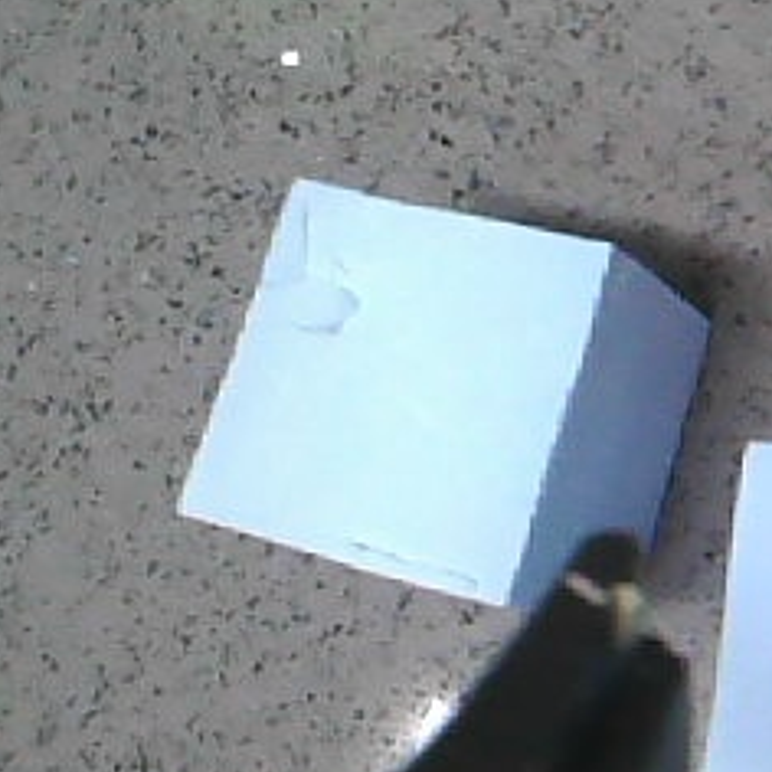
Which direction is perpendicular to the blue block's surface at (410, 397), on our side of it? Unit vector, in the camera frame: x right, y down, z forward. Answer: [-0.43, -0.16, -0.89]
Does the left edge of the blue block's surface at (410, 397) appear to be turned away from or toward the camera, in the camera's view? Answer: away from the camera
